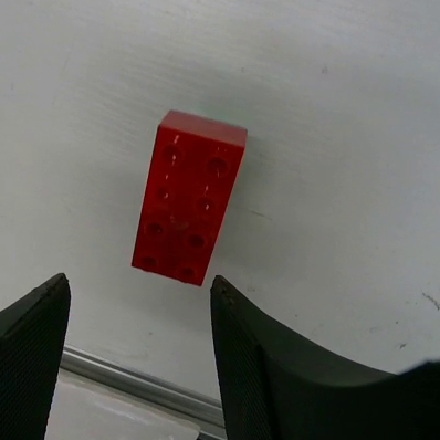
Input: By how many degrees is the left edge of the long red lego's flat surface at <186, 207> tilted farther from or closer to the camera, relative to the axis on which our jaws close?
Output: 12 deg farther from the camera
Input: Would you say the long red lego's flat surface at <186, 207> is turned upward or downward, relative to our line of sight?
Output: downward
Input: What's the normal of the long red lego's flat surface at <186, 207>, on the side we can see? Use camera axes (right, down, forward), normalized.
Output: [-0.08, 0.45, -0.89]
